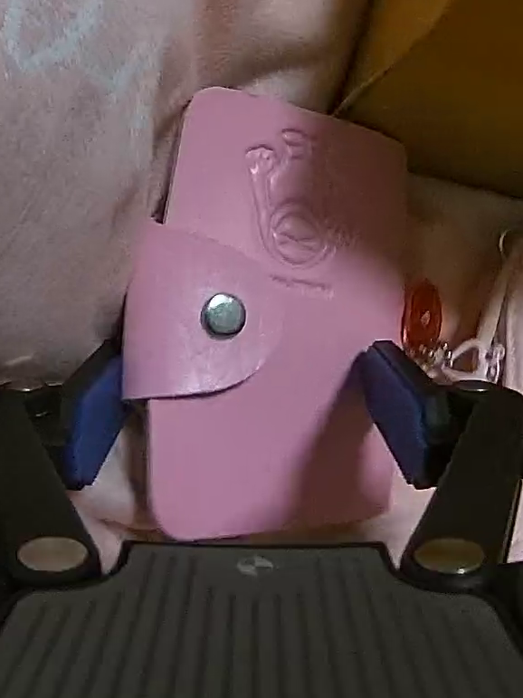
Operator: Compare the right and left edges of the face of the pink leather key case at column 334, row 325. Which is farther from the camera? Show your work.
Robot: Normal (right, down, forward): [0.52, 0.04, -0.85]
Result: The right edge.
